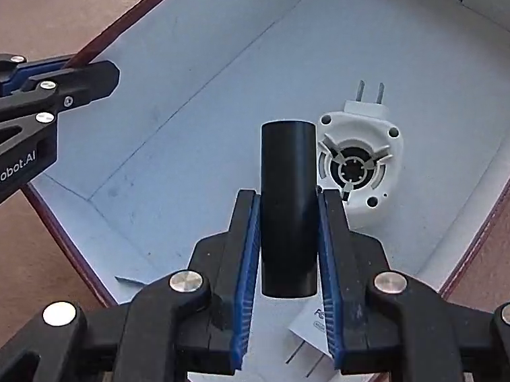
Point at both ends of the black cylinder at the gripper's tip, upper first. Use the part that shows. (288, 120) and (287, 298)
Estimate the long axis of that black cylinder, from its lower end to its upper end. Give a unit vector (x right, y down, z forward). x=0.01, y=-1.00, z=-0.05
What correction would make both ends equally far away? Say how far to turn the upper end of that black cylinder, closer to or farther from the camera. turn it farther from the camera by 6°
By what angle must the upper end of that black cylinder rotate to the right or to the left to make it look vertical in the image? 0°
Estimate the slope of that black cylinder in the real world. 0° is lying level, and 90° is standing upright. 20°
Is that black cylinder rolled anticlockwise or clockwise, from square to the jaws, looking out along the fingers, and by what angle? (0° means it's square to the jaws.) 0°
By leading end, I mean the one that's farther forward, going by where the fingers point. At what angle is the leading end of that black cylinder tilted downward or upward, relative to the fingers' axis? up by 65°
